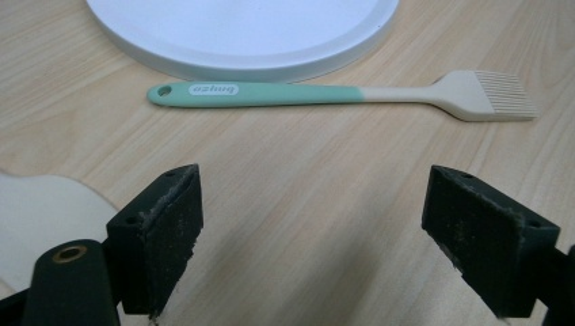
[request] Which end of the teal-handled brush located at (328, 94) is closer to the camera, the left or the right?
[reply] The left end
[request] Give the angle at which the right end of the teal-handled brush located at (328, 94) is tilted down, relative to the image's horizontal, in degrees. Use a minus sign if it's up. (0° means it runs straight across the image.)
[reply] 0
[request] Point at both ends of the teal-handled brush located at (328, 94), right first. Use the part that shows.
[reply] (541, 94) and (148, 96)
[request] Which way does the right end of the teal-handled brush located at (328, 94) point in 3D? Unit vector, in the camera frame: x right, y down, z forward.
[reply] [1.00, -0.02, 0.08]
